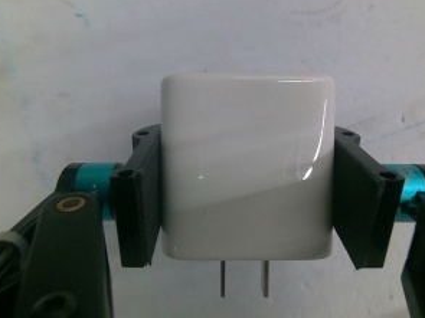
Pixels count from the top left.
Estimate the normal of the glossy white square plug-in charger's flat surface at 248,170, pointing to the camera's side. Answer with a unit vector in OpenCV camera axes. [-0.03, 0.07, -1.00]
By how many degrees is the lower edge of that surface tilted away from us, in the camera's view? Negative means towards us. 6
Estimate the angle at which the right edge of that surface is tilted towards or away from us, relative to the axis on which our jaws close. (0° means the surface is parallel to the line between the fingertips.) 1° towards
